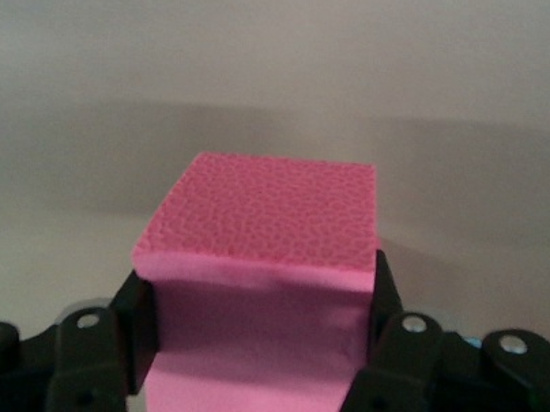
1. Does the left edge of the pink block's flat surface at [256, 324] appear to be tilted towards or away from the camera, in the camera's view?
away
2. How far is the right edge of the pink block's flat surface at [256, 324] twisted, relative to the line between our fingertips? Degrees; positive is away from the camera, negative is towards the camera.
-7
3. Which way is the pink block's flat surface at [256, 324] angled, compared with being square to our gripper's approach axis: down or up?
down
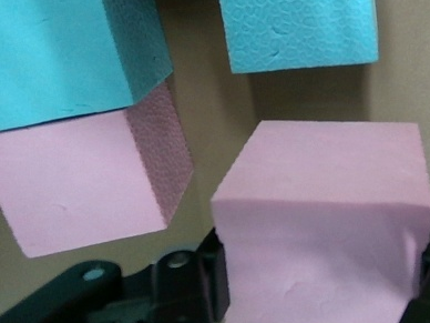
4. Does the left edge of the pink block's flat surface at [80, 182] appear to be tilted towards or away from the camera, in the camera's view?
away
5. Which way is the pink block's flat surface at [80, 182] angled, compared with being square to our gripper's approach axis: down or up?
down
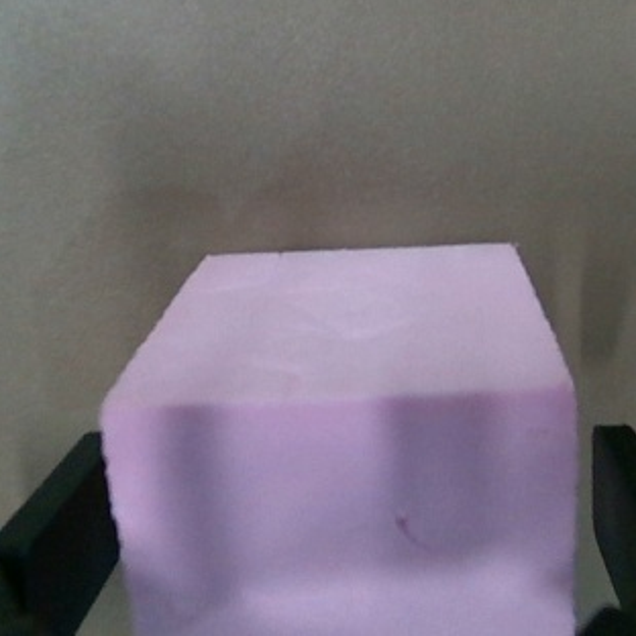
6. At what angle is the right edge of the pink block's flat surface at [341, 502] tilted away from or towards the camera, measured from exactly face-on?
2° towards
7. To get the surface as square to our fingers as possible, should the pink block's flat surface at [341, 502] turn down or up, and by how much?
turn it 3° up
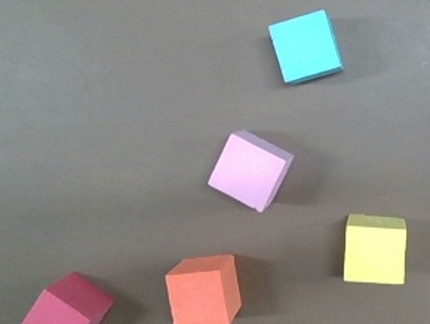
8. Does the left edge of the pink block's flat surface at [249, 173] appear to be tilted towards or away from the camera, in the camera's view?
away
